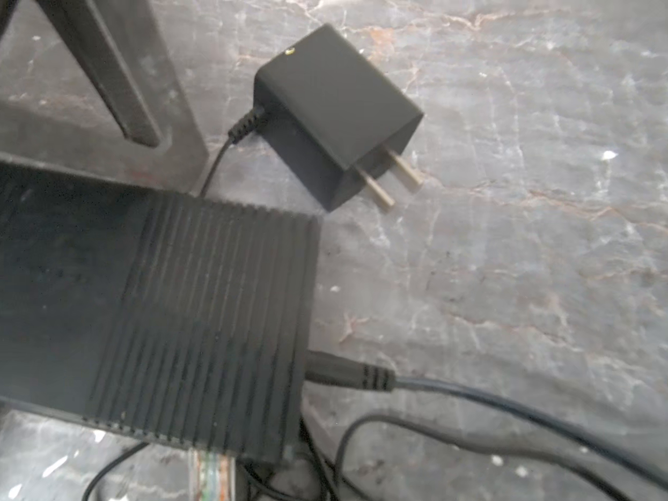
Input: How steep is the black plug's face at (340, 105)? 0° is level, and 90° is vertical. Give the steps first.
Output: Normal (right, down, forward): (0.21, -0.42, -0.88)
Up: (0.29, -0.48, -0.83)
Result: 6 degrees
